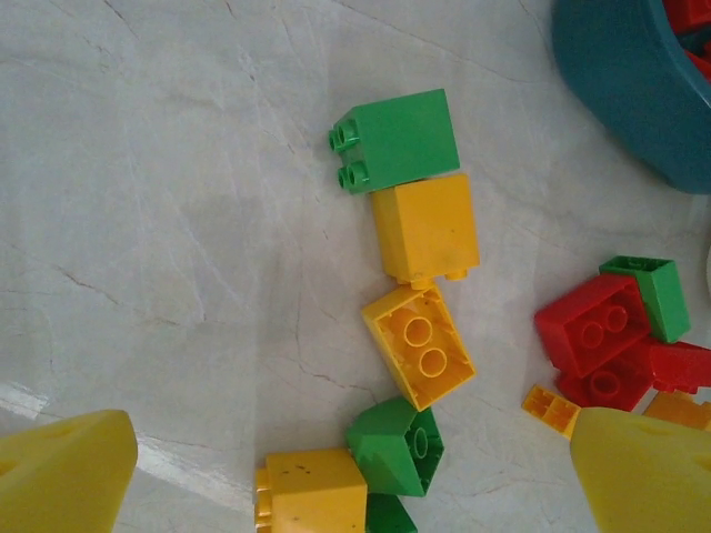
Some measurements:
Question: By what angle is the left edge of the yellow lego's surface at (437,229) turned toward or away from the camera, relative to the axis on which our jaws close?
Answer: Toward by 14 deg

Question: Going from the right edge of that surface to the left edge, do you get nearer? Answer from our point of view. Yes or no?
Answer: Yes

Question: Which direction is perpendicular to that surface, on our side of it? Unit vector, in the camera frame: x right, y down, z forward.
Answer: [0.26, 0.09, -0.96]

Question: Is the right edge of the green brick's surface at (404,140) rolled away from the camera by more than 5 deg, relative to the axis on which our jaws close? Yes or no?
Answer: Yes

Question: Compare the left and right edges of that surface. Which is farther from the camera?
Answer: Right

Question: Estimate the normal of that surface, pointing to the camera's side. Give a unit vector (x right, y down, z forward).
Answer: [0.27, 0.08, -0.96]

